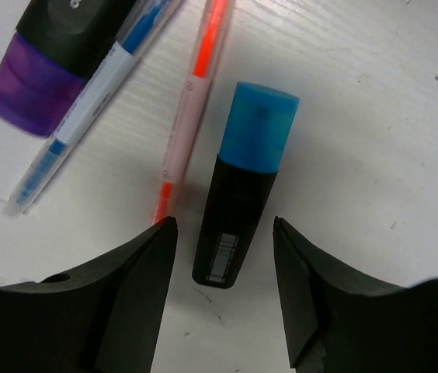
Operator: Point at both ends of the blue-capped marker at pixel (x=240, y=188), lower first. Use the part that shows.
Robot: (x=211, y=287) and (x=269, y=88)
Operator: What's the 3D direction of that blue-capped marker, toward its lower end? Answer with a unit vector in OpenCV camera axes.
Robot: x=-0.22, y=0.87, z=0.45
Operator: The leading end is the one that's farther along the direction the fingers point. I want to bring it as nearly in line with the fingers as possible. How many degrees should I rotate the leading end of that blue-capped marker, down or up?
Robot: turn it down by 67°
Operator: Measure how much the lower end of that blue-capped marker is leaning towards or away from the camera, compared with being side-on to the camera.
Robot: away by 29°
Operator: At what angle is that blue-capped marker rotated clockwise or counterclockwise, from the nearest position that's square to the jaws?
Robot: clockwise by 15°
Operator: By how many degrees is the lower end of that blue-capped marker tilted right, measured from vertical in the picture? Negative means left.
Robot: -16
